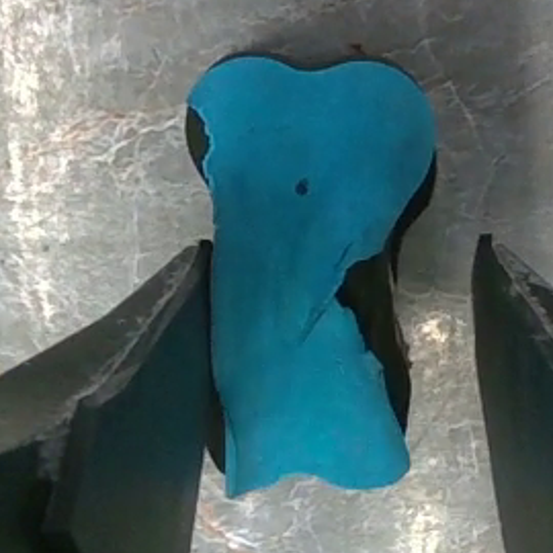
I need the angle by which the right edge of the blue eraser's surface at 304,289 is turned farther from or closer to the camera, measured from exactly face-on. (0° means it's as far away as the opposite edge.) 1 degree closer to the camera
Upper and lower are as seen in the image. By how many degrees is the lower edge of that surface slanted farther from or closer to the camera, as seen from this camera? 6 degrees farther from the camera
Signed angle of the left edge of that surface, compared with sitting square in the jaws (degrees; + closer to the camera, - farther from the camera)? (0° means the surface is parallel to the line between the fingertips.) 3
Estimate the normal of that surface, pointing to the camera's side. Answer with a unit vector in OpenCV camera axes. (-0.05, 0.08, -1.00)
